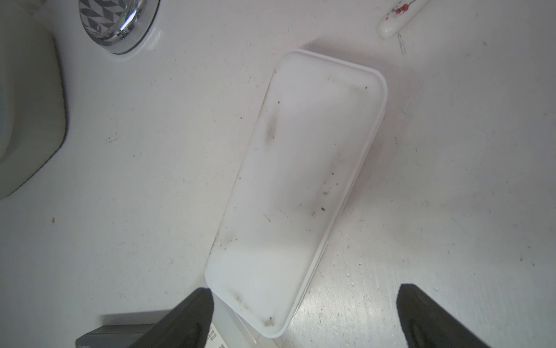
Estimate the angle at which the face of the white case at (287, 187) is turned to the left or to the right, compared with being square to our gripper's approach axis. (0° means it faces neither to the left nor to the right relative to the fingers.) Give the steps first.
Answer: Normal (right, down, forward): x=-0.38, y=-0.04, z=-0.92
Fingers: x=0.04, y=-0.43, z=0.90
Result: 22° left
